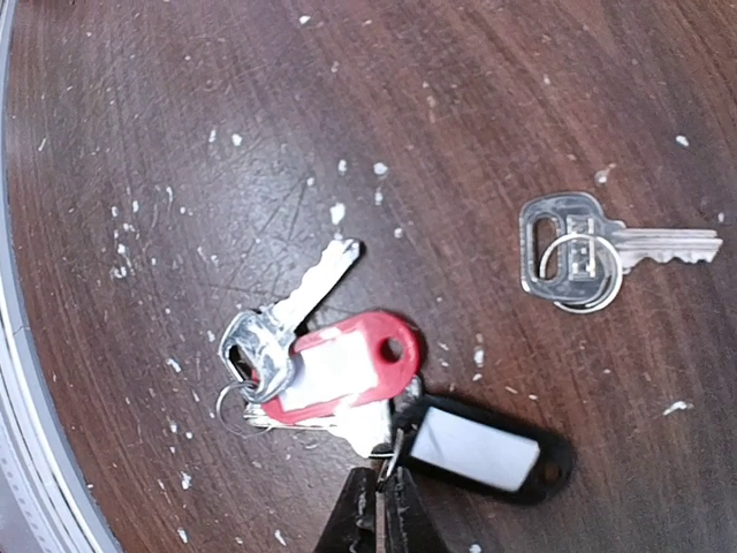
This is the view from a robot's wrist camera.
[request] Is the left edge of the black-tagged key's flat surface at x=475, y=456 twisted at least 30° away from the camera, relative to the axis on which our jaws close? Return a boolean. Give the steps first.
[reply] Normal (right, down, forward): [-0.25, 0.06, -0.97]
Line between the fingertips: [1.00, -0.02, -0.02]
Result: false
